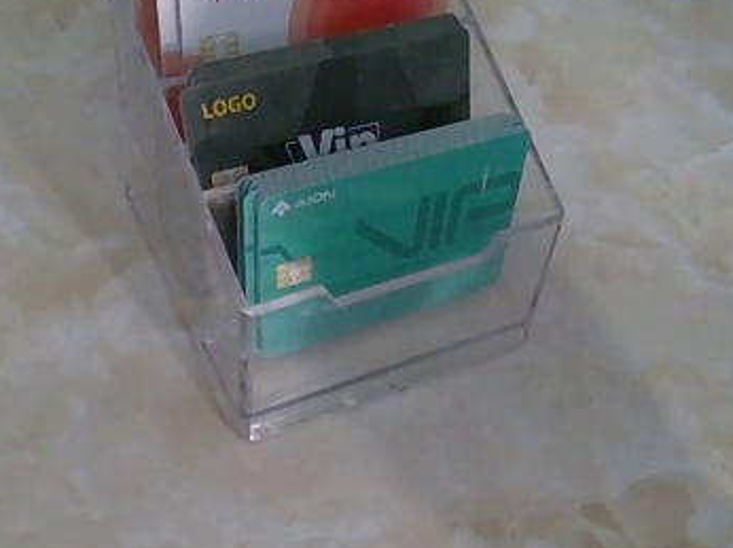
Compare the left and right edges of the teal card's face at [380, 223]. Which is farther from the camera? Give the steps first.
Normal (right, down, forward): x=0.51, y=0.53, z=-0.68
Result: The right edge
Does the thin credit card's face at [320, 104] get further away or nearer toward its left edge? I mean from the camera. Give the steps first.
Normal (right, down, forward): x=0.51, y=0.22, z=-0.83
Result: Nearer
